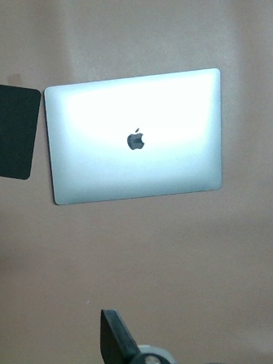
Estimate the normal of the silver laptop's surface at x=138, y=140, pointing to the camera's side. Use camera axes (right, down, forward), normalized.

x=0.28, y=0.11, z=-0.95

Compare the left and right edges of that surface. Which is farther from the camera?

right

